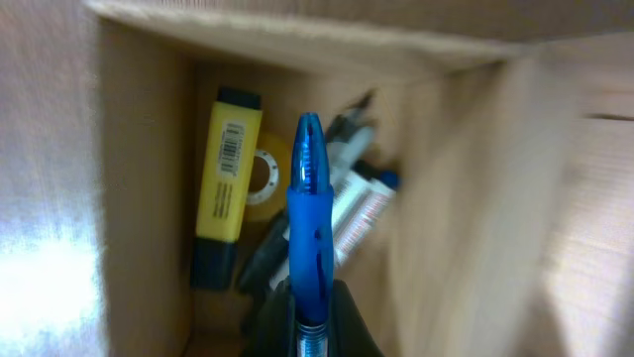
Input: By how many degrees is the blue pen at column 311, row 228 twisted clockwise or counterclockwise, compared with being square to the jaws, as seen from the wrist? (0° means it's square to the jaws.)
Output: 1° counterclockwise.
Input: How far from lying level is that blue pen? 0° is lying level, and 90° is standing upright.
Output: 2°.
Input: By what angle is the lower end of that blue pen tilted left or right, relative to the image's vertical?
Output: 1° right.
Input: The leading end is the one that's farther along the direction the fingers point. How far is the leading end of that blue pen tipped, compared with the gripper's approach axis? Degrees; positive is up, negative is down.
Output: 75
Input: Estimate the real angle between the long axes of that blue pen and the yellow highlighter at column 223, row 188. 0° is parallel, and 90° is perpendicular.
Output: 15°.
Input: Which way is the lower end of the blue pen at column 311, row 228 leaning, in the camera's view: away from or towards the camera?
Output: Away.
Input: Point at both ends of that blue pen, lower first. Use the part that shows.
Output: column 313, row 355 and column 309, row 113
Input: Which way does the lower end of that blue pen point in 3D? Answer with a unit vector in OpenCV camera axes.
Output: x=0.01, y=0.98, z=0.18
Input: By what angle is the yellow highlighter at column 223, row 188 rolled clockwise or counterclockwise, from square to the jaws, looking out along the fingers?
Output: 14° clockwise.
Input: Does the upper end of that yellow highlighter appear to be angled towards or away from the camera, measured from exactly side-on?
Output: Towards.
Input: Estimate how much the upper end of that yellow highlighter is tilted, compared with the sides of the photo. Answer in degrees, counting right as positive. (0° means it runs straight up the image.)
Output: 10
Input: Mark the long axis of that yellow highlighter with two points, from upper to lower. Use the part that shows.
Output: column 241, row 91 and column 205, row 289
